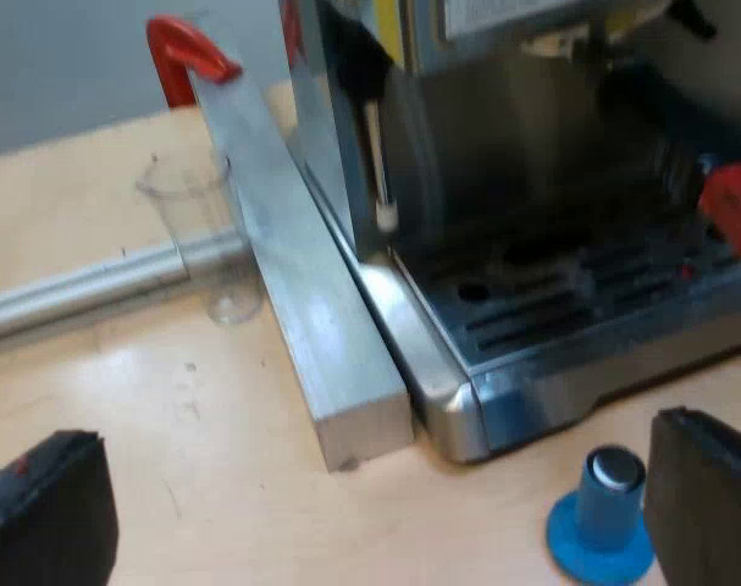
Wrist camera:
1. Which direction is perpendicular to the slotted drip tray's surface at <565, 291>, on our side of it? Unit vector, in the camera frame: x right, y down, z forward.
[-0.11, -0.73, -0.68]
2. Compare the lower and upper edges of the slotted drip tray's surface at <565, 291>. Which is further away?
upper
